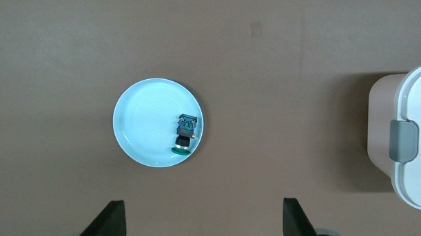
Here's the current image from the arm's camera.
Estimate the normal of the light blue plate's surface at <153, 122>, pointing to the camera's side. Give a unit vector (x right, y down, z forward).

[-0.06, 0.17, -0.98]

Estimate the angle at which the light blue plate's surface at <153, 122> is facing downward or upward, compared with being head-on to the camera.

11° down

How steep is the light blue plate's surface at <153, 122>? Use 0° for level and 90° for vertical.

0°

